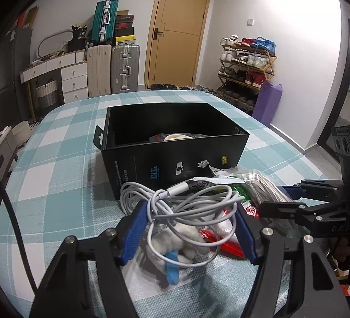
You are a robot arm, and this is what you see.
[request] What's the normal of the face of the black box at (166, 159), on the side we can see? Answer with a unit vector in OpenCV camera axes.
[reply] x=0.35, y=0.59, z=-0.73
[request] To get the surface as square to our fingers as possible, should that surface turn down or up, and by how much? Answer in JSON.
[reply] {"turn": "up", "degrees": 26}
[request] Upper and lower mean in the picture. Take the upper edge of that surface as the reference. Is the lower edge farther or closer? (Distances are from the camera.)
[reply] farther
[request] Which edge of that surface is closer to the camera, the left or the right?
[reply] left
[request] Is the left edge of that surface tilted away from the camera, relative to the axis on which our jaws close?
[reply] nope
